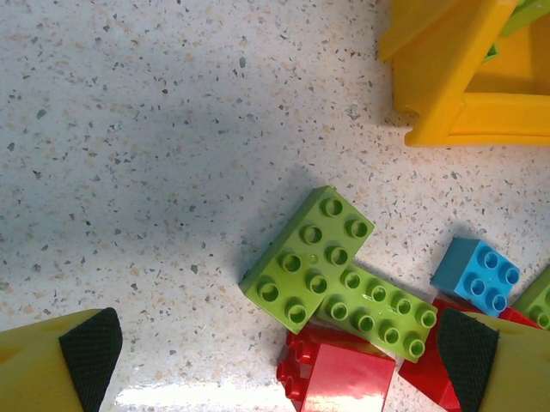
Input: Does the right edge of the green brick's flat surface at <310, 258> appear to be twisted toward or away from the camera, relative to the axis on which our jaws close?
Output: Away from the camera.
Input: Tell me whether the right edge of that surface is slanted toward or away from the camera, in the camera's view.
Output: Away from the camera.
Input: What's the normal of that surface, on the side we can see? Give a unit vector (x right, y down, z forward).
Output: [0.22, -0.06, -0.97]
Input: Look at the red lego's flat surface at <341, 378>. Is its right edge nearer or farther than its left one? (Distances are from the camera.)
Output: Farther.
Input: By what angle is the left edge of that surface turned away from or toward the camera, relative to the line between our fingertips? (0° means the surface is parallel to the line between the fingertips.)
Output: Toward the camera by 12 degrees.
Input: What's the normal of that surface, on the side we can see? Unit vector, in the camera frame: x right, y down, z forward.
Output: [0.19, -0.01, -0.98]
